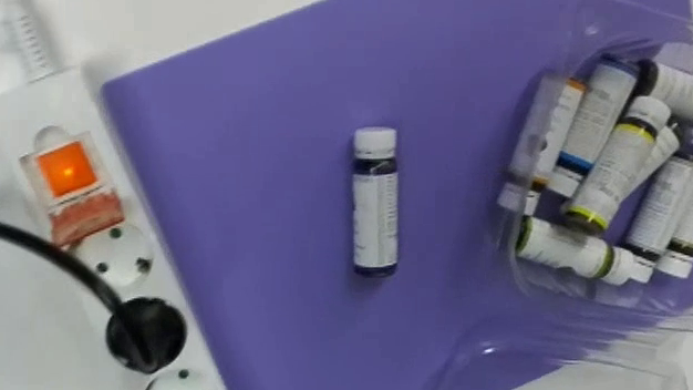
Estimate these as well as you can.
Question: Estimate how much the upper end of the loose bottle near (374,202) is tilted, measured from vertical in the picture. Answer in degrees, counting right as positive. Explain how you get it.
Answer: Ends: upper (374,126); lower (374,275)
Result: 0

